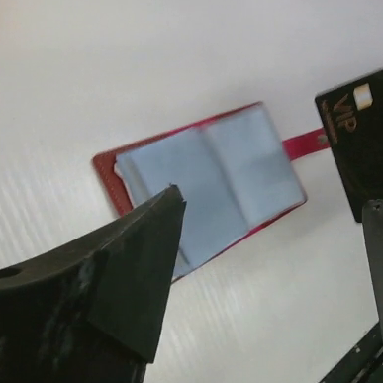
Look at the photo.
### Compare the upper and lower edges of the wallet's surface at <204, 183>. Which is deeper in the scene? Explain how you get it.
Normal (right, down, forward): (0.38, -0.23, -0.90)
Result: Upper

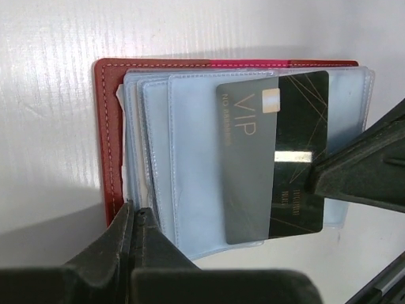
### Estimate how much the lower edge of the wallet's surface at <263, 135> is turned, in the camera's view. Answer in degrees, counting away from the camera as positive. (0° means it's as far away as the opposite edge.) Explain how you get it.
Normal (right, down, forward): (0.27, 0.15, -0.95)
Result: 7

